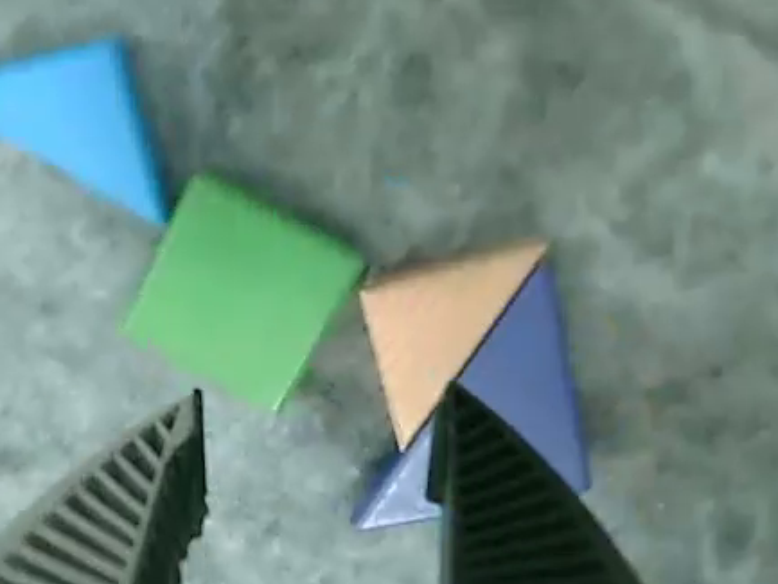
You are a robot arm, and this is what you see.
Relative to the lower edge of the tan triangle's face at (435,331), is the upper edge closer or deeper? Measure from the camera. Closer.
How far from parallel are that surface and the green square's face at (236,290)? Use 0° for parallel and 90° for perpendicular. 5°.
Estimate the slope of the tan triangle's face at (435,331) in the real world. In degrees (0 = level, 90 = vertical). 4°.
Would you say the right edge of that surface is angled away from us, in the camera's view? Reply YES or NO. YES
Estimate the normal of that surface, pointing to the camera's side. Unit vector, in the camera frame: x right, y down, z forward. x=0.14, y=0.31, z=-0.94
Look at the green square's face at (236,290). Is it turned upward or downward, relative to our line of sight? Down.
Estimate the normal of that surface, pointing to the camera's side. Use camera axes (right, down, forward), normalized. x=0.06, y=0.29, z=-0.96
